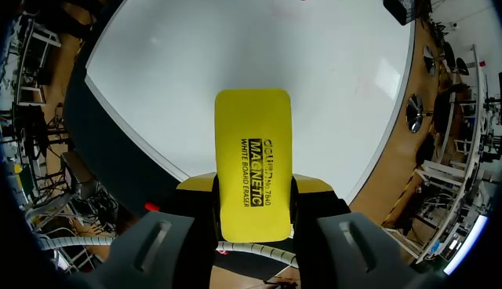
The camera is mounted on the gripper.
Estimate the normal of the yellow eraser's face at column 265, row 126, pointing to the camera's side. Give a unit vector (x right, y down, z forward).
[0.04, -0.07, -1.00]

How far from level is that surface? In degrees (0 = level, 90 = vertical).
17°.

